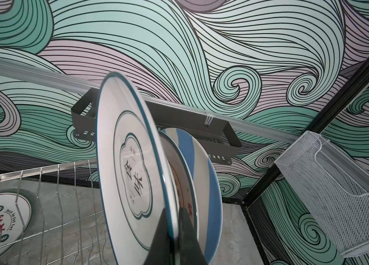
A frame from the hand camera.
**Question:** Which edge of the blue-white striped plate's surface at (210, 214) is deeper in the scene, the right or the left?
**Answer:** Left

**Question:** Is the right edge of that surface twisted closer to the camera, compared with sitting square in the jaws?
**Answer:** Yes

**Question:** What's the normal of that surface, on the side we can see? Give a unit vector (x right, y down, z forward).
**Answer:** (-0.80, -0.12, -0.59)

